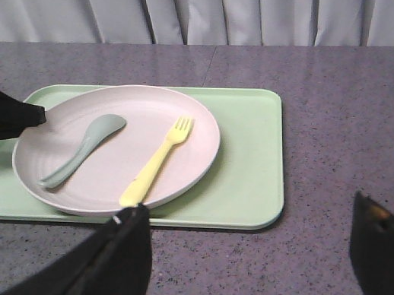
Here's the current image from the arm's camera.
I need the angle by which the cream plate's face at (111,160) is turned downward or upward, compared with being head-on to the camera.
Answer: Up by 49 degrees.
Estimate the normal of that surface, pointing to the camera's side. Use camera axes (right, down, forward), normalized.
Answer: x=-0.05, y=-0.76, z=-0.64
